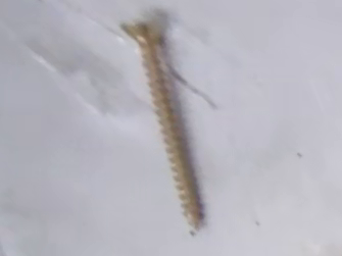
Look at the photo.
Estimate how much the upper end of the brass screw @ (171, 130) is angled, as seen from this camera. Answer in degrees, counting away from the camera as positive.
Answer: 25
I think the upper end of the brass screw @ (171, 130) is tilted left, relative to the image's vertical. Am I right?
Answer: yes
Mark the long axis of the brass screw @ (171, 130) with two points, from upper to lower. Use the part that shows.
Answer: (143, 18) and (197, 230)
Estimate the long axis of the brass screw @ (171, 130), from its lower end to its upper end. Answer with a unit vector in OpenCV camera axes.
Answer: (-0.07, -0.90, 0.43)
